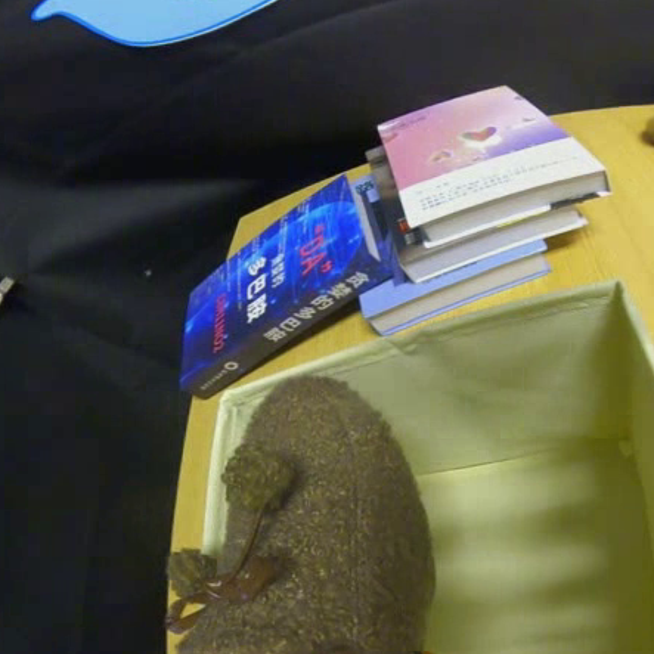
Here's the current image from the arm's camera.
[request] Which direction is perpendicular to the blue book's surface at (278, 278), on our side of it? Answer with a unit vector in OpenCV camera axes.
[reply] x=-0.67, y=-0.44, z=-0.60
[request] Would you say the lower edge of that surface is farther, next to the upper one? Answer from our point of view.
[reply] no
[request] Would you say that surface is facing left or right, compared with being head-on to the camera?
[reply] left
